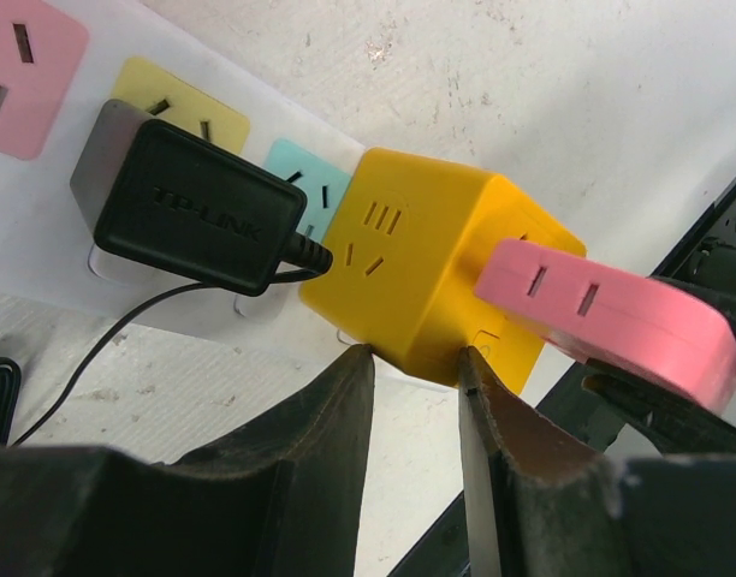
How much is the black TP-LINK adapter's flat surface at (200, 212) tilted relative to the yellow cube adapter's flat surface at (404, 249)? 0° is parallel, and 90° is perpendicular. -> 79 deg
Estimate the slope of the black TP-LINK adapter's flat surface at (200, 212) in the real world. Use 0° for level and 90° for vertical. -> 6 deg
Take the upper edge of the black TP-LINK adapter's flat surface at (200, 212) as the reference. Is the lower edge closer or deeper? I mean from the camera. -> Deeper
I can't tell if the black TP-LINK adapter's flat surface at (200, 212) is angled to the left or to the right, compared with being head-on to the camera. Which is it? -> To the right
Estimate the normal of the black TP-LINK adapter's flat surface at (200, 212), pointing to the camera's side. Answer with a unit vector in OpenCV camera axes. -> (0.45, 0.31, -0.84)
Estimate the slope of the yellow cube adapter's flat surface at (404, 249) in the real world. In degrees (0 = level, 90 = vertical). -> 85 deg
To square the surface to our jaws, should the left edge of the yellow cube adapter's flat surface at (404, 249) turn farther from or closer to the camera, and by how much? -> Turn it closer to the camera by 35 deg
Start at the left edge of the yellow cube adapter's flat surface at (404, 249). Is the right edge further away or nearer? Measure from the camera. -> Nearer
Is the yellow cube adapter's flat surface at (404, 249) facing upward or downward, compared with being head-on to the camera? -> Upward
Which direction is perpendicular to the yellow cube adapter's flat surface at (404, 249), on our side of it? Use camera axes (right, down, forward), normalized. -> (-0.67, -0.27, -0.69)
